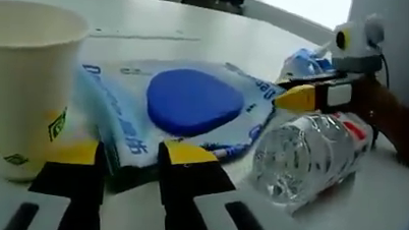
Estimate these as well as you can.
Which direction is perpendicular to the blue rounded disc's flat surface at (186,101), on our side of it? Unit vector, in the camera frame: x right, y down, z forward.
[0.35, -0.73, -0.59]

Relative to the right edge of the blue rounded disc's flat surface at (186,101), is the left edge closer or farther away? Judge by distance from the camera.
closer

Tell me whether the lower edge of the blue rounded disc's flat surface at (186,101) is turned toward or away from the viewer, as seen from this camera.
toward

